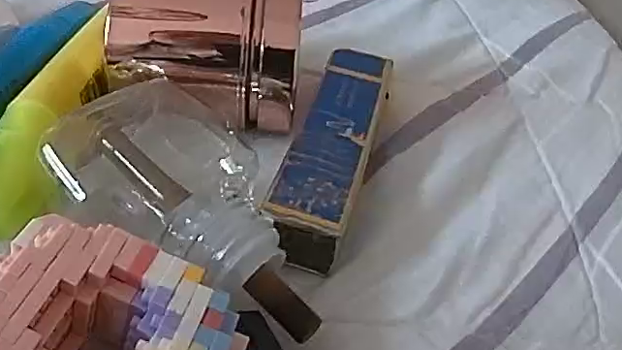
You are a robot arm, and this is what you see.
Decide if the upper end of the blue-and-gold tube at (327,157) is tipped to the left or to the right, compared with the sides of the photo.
Right.
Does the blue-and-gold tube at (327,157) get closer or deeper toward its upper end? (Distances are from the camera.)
Deeper.
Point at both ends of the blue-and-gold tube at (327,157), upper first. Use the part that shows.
(363,51) and (286,263)
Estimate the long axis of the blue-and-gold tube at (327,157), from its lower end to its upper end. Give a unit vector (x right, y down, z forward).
x=0.26, y=-0.65, z=0.71
